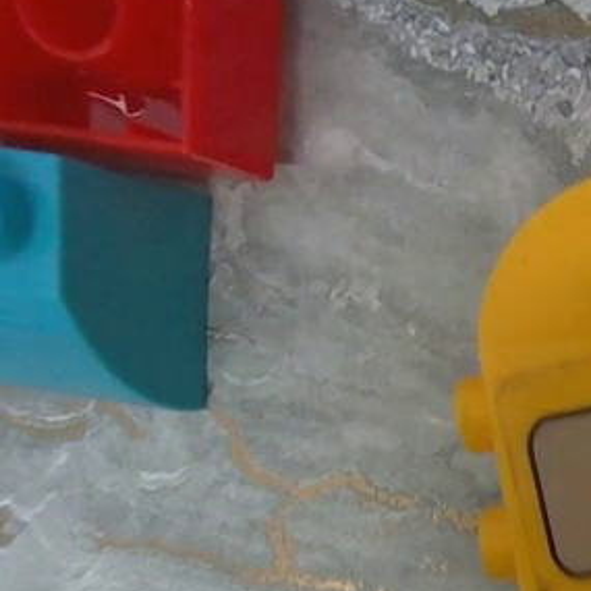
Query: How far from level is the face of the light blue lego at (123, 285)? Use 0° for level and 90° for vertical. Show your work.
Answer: Normal (right, down, forward): [0.89, 0.09, -0.45]
Up: [-0.45, -0.02, -0.89]
Result: 90°
